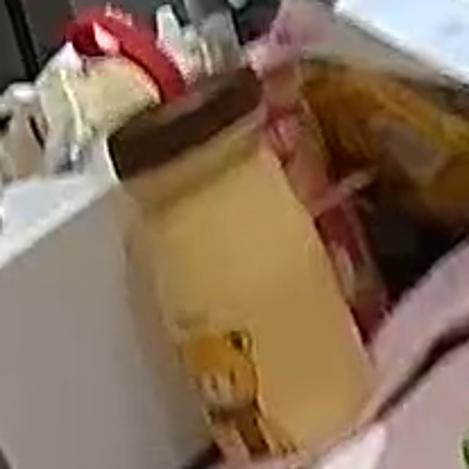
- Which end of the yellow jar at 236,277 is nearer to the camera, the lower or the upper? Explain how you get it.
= Ends: upper 173,98; lower 310,454
Axis, lower to upper (right, down, forward): (-0.40, -0.90, -0.13)
Result: upper
